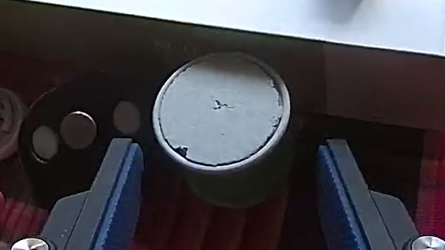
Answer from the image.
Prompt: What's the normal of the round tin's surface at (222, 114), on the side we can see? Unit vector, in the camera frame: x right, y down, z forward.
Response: x=-0.15, y=-0.44, z=-0.89

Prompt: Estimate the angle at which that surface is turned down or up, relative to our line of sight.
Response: 27° up

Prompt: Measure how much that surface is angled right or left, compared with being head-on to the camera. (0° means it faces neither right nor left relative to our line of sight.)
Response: 10° left

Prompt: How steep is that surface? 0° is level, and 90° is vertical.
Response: 5°

